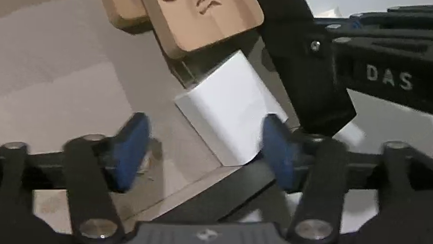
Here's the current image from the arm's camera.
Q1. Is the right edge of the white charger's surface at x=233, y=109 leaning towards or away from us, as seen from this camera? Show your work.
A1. Normal (right, down, forward): [0.45, -0.10, -0.88]
Result: Away from us.

